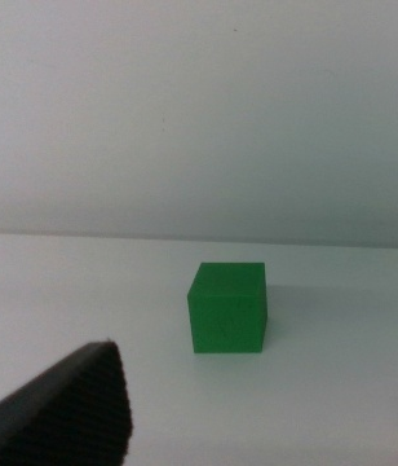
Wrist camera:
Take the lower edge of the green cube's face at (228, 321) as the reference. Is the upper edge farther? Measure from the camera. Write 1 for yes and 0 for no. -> 0
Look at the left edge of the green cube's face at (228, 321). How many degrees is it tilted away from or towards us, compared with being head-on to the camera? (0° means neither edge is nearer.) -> 7° away
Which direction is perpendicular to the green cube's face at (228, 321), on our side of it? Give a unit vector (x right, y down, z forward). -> (-0.14, 0.53, -0.84)
